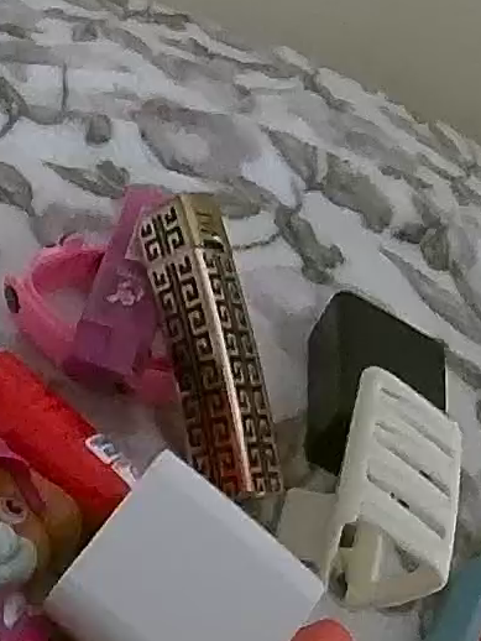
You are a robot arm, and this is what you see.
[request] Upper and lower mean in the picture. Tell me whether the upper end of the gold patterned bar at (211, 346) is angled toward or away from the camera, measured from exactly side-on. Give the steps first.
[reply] Ends: upper (175, 196); lower (234, 498)
Axis, lower to upper (right, down, forward): [-0.15, -0.96, 0.23]
Result: Away from the camera.
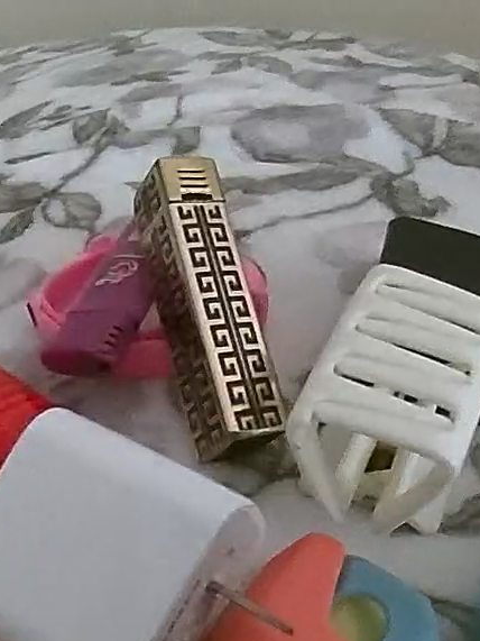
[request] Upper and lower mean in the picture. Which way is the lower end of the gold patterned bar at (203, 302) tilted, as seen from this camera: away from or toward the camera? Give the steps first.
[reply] Ends: lower (243, 449); upper (164, 158)
Axis, upper to lower (right, down, forward): [0.25, 0.90, -0.36]
Result: Toward the camera.
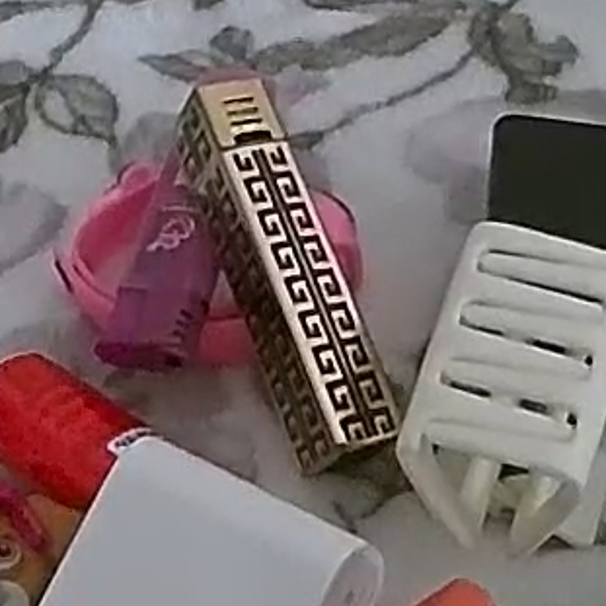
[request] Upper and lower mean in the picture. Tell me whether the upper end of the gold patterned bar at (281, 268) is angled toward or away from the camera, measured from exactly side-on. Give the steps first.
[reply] Ends: upper (203, 81); lower (355, 458)
Axis, lower to upper (right, down, forward): [-0.35, -0.90, 0.25]
Result: Away from the camera.
